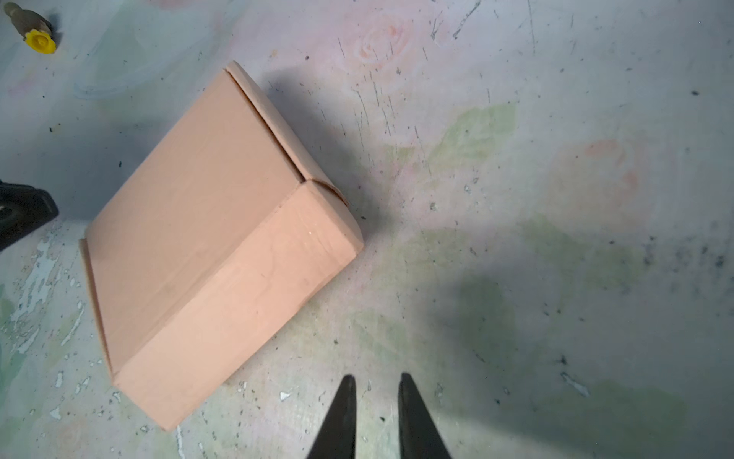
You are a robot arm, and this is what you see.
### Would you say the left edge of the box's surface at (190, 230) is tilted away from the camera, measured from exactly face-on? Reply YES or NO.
YES

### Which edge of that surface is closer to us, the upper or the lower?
Lower

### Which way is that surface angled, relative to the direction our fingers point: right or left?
Left

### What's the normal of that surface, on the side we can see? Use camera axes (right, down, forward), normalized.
x=-0.37, y=-0.25, z=-0.90

